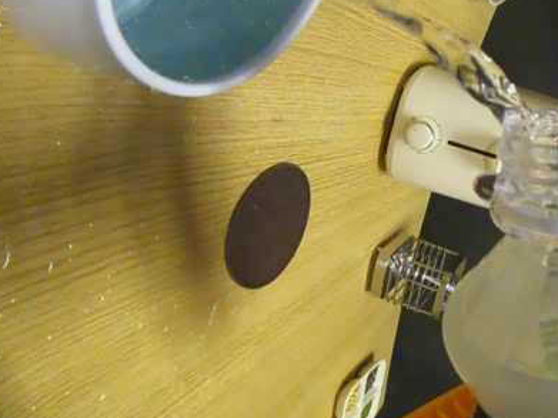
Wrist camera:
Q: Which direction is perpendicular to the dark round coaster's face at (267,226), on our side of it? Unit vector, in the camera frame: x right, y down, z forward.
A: x=0.80, y=0.29, z=-0.53
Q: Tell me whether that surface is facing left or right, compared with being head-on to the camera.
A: right
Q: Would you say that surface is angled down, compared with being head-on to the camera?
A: yes
